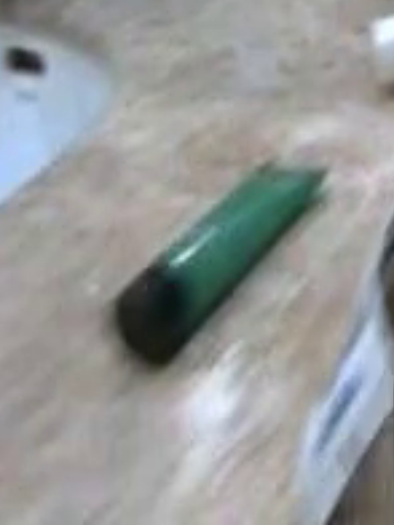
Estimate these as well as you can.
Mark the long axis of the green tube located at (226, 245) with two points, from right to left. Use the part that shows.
(316, 159) and (124, 341)
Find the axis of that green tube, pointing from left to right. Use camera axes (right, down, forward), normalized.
[0.63, -0.45, 0.63]
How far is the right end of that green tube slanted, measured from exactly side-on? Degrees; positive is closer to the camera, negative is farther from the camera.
-41
